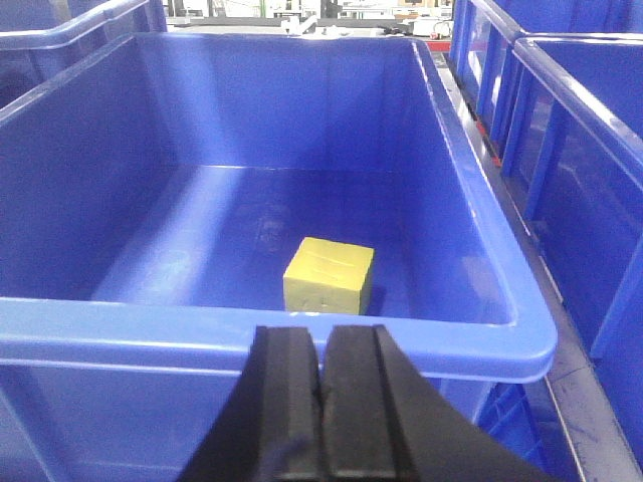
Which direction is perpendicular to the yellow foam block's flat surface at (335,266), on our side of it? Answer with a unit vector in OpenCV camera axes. [0.01, -0.81, -0.58]
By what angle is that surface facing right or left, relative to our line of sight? 3° right
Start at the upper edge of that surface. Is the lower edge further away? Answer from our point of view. no
